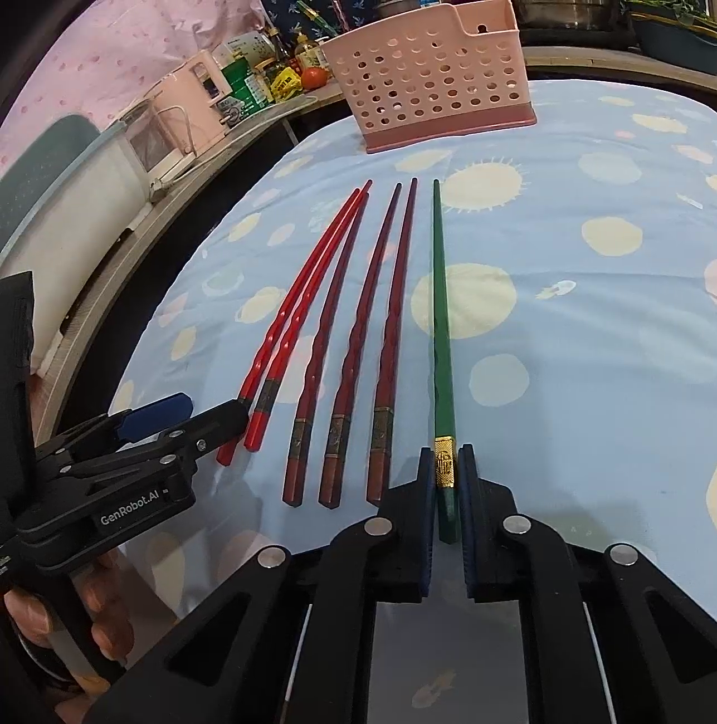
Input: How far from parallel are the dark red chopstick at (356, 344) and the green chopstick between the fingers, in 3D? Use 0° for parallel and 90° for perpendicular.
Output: 5°.
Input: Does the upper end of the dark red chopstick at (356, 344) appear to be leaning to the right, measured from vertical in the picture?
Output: Yep.
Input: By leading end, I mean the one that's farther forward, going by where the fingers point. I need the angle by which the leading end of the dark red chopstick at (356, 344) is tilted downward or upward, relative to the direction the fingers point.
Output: Up by 45°.
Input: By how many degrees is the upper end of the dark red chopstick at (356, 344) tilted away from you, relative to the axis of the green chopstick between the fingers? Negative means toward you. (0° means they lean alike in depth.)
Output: -3
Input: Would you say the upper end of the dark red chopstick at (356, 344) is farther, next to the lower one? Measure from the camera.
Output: Yep.
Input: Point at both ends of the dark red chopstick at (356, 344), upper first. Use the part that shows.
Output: (399, 183) and (327, 508)
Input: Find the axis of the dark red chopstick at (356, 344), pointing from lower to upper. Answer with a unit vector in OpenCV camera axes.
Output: x=0.17, y=-0.84, z=0.51
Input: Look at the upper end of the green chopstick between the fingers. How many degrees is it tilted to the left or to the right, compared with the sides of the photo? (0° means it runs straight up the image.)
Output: Left by 2°.
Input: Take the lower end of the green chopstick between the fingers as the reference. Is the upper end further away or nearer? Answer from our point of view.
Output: Further away.
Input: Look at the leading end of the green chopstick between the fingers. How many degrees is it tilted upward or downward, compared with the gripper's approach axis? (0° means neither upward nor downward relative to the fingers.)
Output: Up by 43°.
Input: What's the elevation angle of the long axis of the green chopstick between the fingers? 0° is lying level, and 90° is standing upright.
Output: 2°.
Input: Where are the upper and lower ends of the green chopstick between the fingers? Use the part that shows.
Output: (436, 180) and (448, 543)
